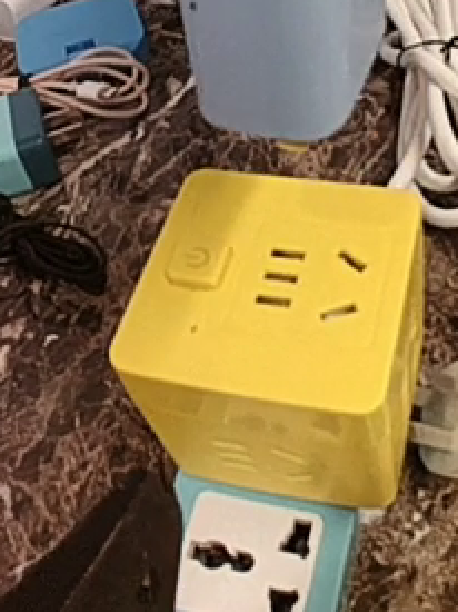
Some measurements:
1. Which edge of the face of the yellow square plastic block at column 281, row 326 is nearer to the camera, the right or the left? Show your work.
Normal (right, down, forward): (-0.17, -0.53, -0.83)
Result: right
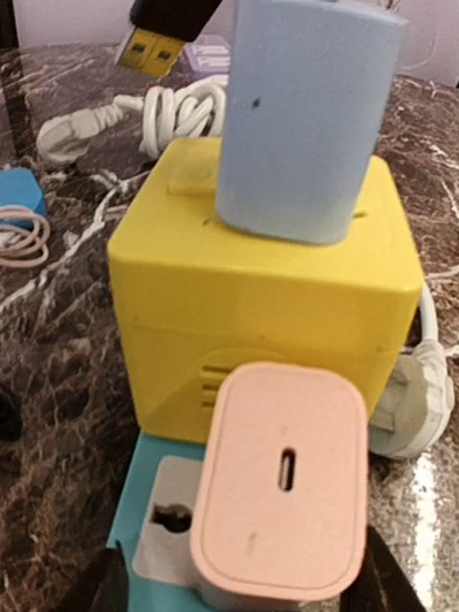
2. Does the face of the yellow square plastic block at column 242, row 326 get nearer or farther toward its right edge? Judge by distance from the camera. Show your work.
Normal (right, down, forward): (-0.15, 0.64, -0.75)
Result: nearer
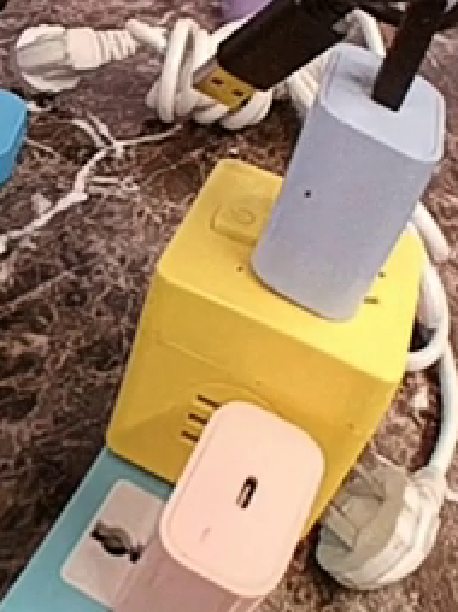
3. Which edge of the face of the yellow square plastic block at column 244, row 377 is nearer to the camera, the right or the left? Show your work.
Normal (right, down, forward): (-0.28, 0.54, -0.80)
Result: right
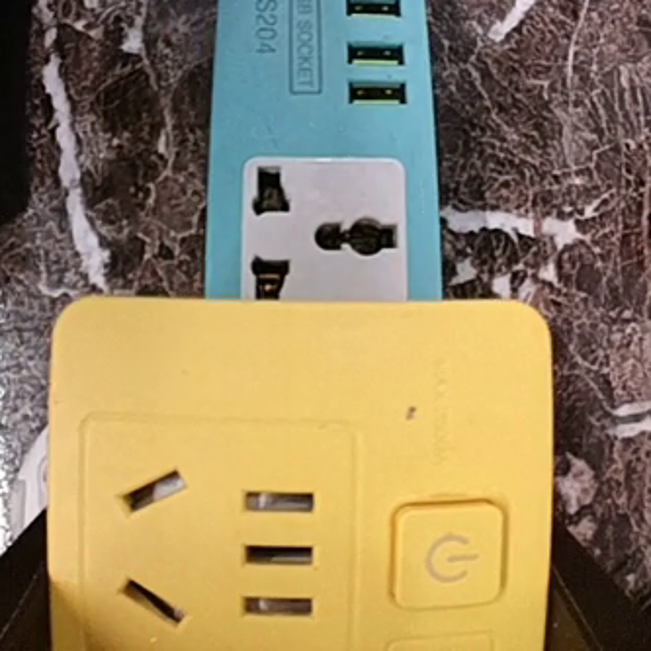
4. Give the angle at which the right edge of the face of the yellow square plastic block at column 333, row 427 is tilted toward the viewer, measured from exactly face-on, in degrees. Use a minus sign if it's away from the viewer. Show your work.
Normal (right, down, forward): (0.03, -0.07, -1.00)
Result: -2
